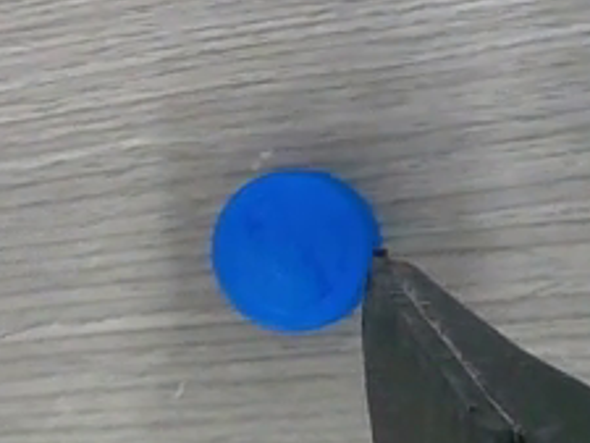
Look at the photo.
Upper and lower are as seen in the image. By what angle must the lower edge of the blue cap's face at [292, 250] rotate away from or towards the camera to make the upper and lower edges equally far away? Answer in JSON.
{"turn": "none", "degrees": 0}
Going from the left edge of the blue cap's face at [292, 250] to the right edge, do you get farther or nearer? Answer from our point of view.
nearer
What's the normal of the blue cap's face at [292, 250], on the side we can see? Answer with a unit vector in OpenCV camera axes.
[-0.20, -0.02, -0.98]
